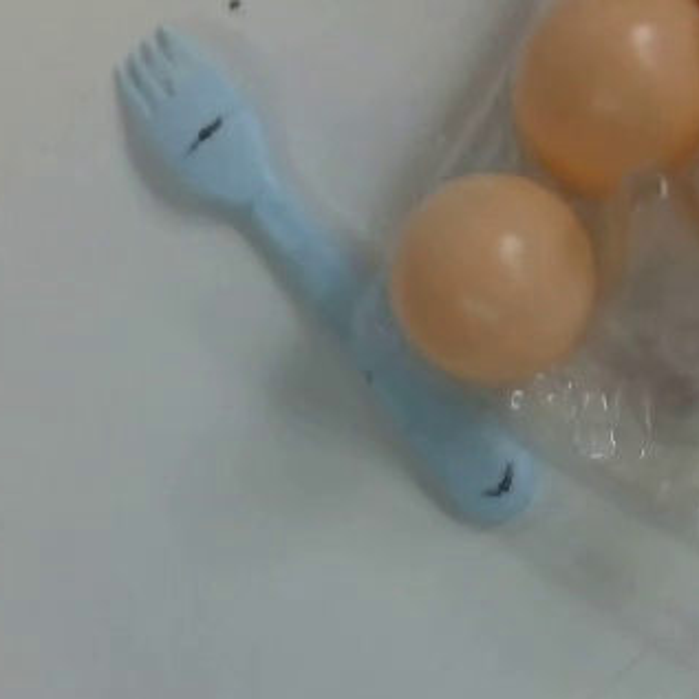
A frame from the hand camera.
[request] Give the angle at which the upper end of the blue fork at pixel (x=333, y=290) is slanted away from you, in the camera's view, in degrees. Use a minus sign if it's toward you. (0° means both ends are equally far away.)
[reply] 23
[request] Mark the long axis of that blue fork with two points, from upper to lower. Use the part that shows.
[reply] (x=133, y=52) and (x=521, y=513)
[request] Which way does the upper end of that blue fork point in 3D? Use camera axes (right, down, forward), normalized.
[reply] [-0.61, -0.72, 0.34]
